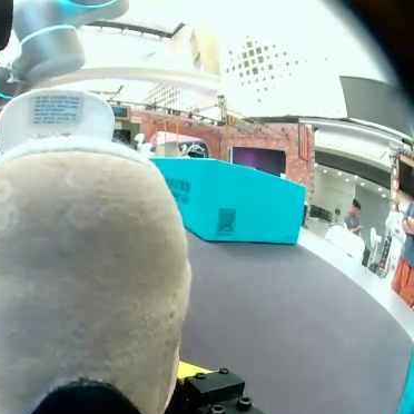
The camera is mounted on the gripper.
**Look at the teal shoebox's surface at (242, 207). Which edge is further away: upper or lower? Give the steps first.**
Normal (right, down, forward): x=0.54, y=0.20, z=-0.82
Result: the lower edge

